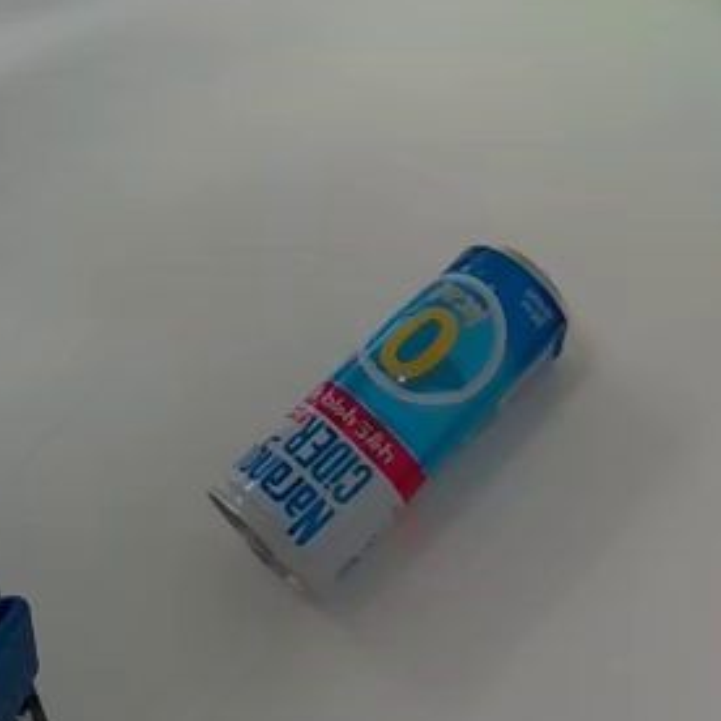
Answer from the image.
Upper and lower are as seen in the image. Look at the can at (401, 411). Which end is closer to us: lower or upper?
Lower.
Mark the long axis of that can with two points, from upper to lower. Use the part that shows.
(535, 266) and (264, 559)
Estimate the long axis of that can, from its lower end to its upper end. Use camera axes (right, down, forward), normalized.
(0.67, -0.69, 0.28)
